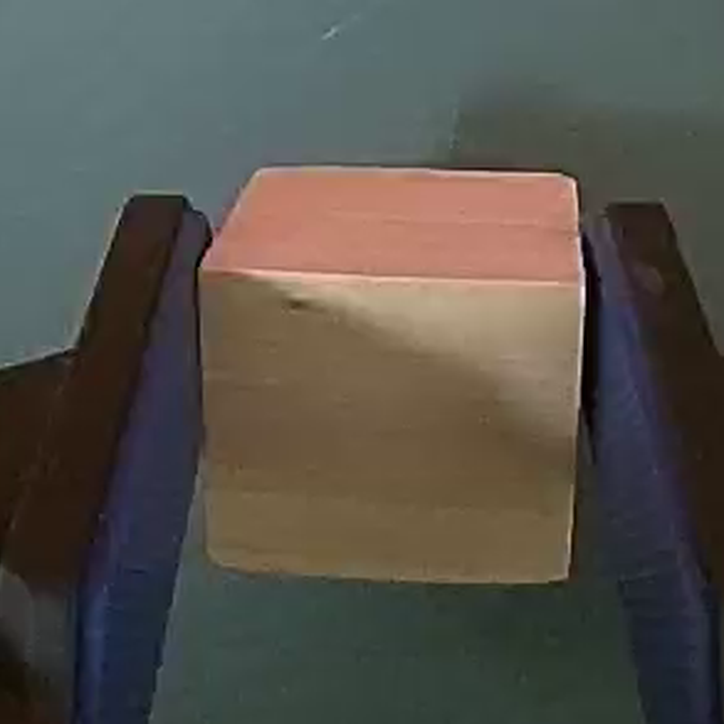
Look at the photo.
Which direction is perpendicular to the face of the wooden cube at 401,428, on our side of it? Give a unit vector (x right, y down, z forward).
(-0.16, 0.59, -0.80)
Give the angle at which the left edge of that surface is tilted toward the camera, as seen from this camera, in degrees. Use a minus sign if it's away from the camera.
-10
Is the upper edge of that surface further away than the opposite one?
No.
